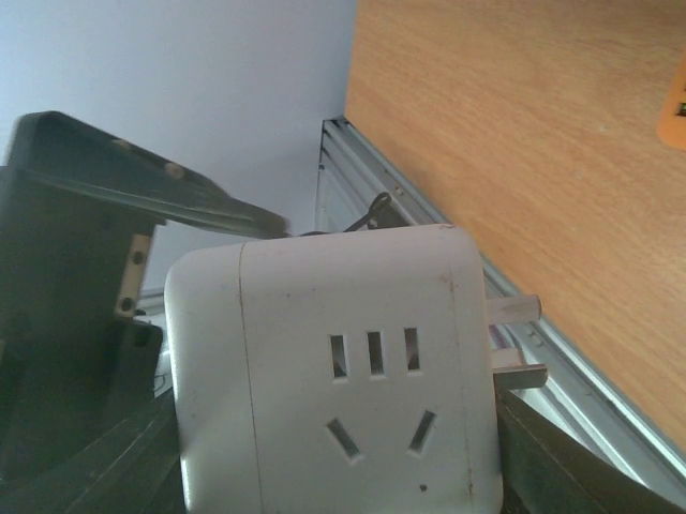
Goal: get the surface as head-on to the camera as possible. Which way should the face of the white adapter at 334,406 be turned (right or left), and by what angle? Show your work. Normal (right, down, forward): x=0.03, y=-0.03, z=-1.00
Result: 0°
